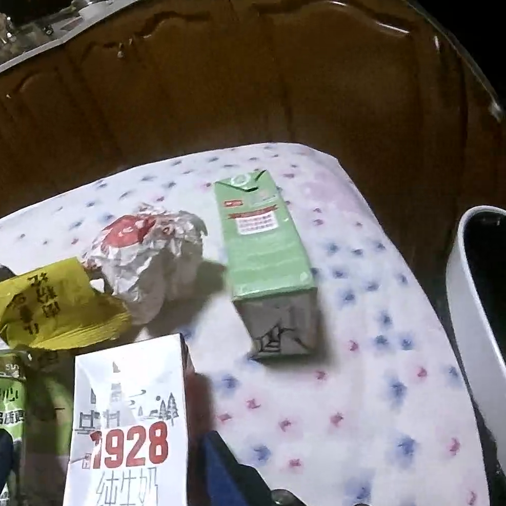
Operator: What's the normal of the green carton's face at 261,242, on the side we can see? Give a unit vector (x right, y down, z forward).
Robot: [-0.14, -0.72, -0.68]
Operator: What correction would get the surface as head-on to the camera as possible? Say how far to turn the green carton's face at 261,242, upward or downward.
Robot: Turn it 48 deg down
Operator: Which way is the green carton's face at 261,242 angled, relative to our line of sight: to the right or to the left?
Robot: Left
